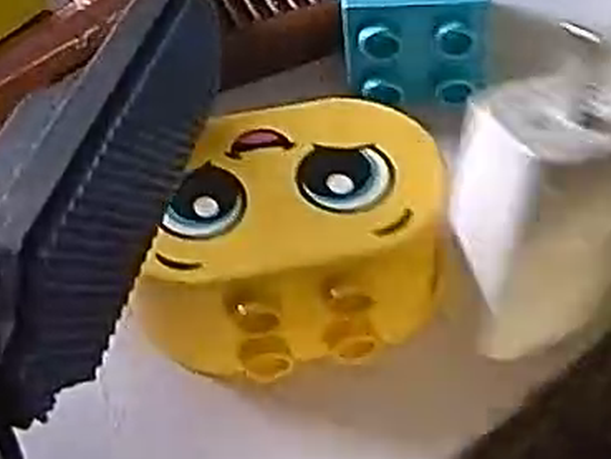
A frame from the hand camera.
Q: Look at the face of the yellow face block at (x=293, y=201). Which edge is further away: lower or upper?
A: Upper
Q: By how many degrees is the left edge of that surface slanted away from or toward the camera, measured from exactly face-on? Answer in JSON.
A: {"direction": "away", "degrees": 6}
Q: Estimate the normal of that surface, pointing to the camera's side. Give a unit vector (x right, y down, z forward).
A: [-0.08, -0.57, -0.82]
